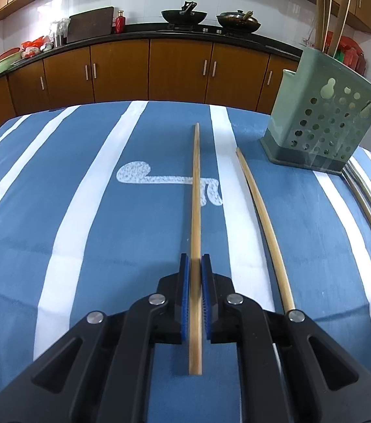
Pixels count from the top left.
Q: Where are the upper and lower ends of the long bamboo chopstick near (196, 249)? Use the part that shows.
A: (196, 122) and (195, 375)
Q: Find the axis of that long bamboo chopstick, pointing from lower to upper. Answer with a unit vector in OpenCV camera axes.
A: (0.03, -0.77, 0.64)
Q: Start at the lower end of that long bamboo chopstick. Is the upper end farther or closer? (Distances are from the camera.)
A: farther
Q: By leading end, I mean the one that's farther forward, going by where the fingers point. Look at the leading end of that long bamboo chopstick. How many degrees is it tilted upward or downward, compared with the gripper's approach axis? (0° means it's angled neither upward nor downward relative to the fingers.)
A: 35 deg up
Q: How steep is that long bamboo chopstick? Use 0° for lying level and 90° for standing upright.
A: 1 deg
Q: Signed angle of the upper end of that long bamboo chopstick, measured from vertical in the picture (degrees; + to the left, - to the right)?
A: 0
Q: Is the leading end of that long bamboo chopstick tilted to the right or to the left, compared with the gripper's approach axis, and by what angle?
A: 1 deg right
